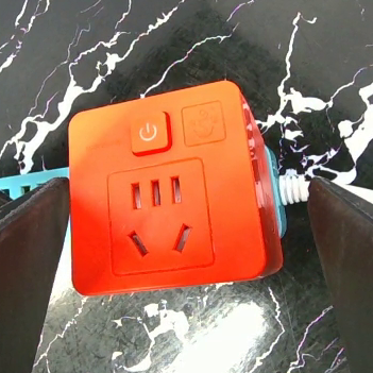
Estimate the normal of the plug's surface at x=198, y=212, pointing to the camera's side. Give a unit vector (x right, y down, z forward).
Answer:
(-0.28, -0.11, -0.95)
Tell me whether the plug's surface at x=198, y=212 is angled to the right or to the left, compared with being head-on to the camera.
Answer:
To the left.
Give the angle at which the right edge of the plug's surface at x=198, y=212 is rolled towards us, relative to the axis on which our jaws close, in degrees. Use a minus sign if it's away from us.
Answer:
15
